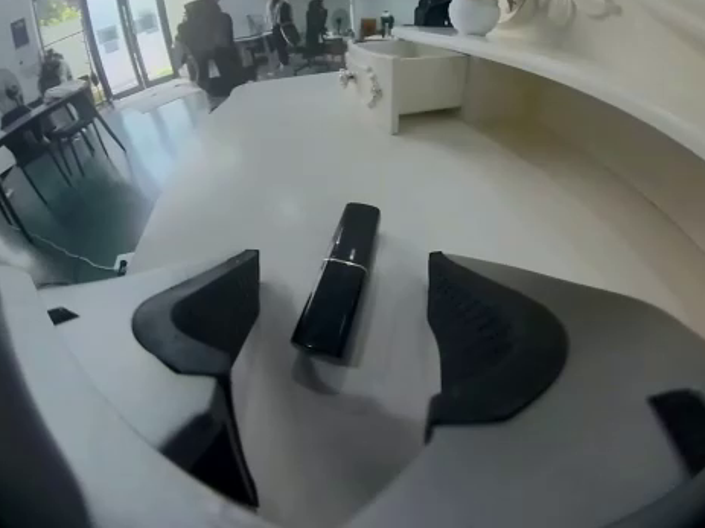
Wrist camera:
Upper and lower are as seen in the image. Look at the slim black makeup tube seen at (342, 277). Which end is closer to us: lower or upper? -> The lower end
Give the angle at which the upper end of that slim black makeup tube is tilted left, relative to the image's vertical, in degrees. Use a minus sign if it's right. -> -18
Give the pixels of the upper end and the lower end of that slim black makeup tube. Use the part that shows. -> (365, 204) and (315, 356)
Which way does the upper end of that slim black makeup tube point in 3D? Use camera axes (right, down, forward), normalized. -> (0.27, -0.88, 0.40)
